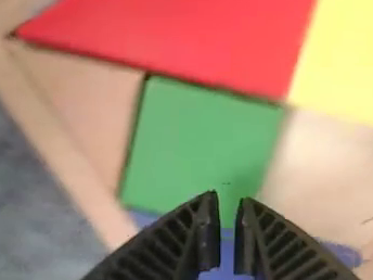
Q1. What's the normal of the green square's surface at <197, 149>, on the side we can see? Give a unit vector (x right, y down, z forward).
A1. x=-0.10, y=0.29, z=-0.95

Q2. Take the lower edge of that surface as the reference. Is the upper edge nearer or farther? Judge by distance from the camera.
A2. nearer

